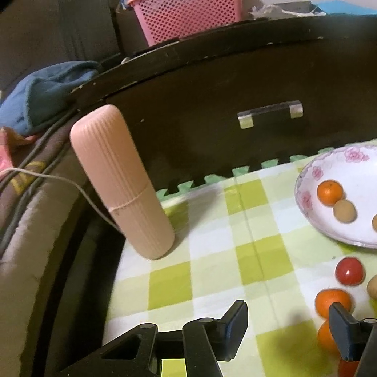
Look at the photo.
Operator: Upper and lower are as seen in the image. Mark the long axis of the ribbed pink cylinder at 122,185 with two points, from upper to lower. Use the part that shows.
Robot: 88,114 and 163,255
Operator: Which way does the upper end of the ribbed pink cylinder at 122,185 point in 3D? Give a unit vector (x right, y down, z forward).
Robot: [-0.34, -0.79, -0.52]
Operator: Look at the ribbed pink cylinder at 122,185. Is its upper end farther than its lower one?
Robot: no
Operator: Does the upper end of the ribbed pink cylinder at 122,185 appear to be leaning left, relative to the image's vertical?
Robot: yes
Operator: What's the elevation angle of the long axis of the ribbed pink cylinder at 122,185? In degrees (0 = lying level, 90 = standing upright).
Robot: 86 degrees
